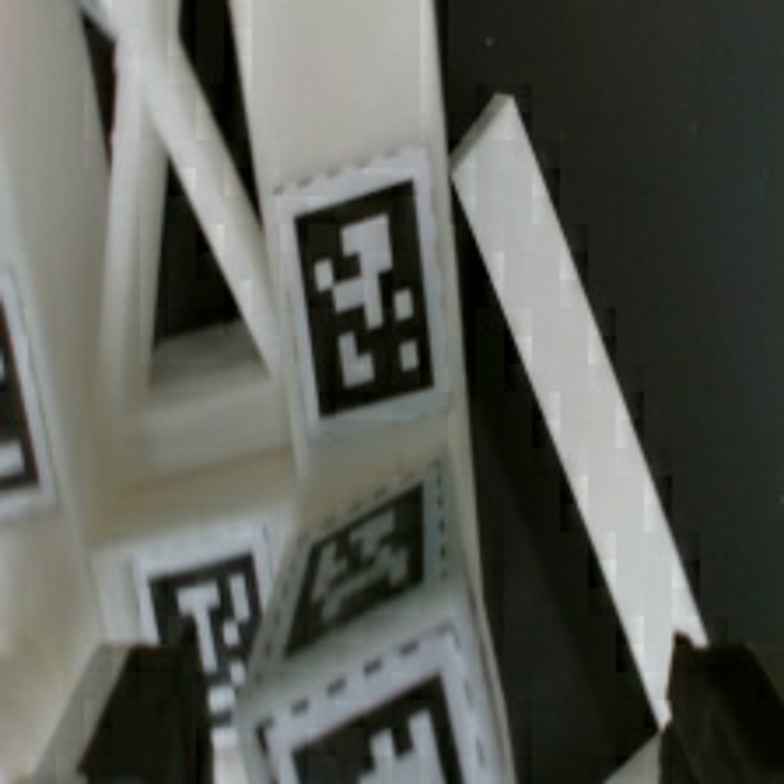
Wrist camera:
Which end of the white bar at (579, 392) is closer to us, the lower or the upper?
Upper

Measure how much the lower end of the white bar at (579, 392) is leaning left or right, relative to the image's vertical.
20 degrees right

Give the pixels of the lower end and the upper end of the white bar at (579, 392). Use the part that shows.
(692, 699) and (479, 119)

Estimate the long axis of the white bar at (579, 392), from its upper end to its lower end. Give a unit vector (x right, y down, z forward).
(0.59, 0.77, 0.24)

